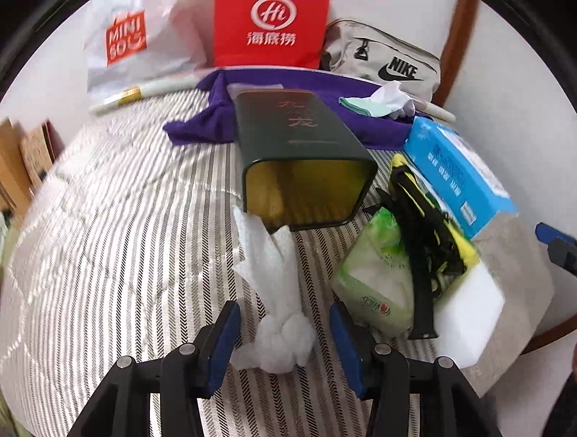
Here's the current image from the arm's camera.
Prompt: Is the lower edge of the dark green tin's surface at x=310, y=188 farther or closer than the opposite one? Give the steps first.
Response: Normal (right, down, forward): [0.22, 0.77, -0.60]
Result: farther

